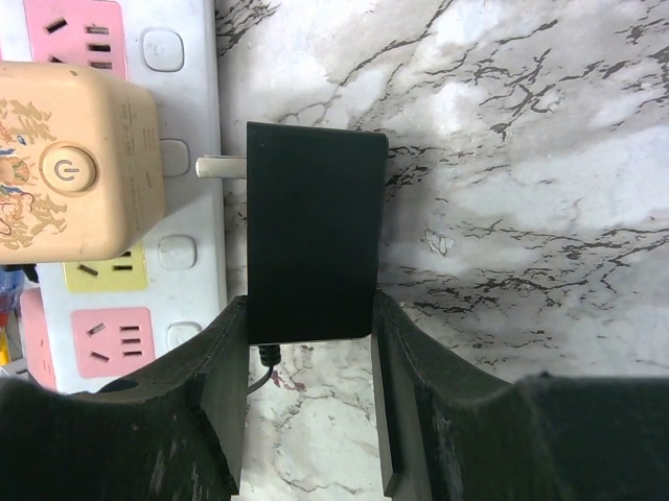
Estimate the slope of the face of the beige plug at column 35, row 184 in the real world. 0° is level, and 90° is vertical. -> 46 degrees.
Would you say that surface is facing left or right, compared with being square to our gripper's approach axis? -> Right.
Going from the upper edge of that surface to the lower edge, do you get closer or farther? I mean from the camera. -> Farther.
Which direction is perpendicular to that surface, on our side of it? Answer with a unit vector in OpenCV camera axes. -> (0.19, 0.27, -0.94)
